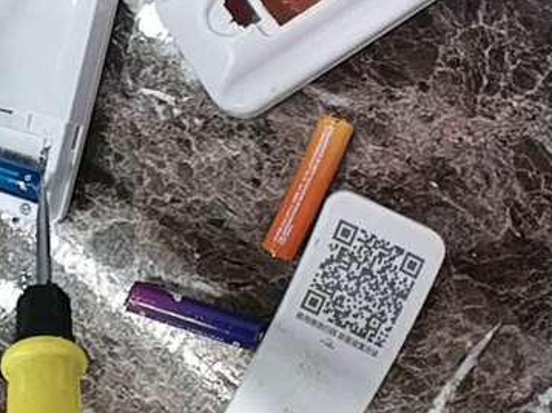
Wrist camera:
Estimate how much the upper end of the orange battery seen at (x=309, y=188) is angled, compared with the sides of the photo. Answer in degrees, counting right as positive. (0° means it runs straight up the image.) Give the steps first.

Ends: upper (x=340, y=119); lower (x=276, y=257)
Result: 25

